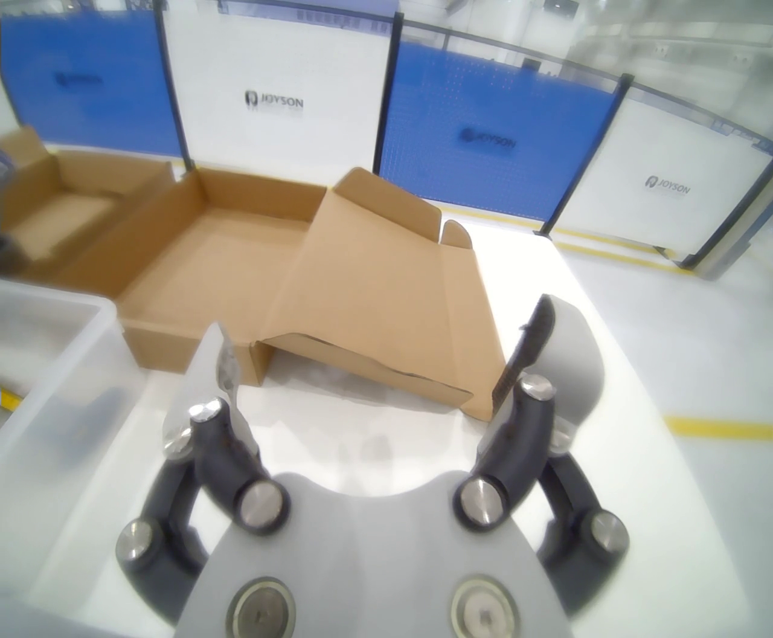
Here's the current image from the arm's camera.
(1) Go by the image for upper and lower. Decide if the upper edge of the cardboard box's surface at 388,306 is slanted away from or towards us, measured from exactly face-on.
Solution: Away from us.
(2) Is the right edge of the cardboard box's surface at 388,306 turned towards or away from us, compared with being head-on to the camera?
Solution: Away from us.
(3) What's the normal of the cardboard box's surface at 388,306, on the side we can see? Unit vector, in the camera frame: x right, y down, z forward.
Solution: x=0.43, y=-0.60, z=-0.67
